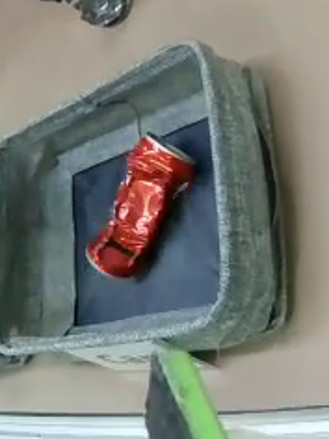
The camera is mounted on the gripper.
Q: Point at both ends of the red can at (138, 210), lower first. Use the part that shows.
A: (107, 274) and (168, 145)
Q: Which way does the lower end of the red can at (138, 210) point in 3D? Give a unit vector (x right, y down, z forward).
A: (-0.43, 0.86, 0.28)
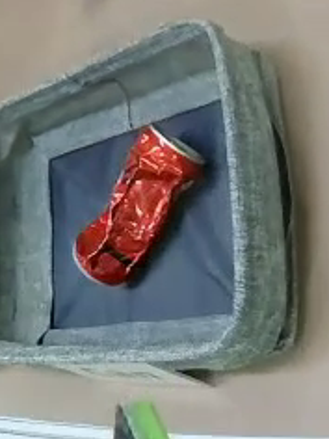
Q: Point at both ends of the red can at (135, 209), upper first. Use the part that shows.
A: (176, 139) and (92, 278)
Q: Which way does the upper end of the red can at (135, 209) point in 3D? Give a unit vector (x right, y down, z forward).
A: (0.52, -0.82, -0.23)
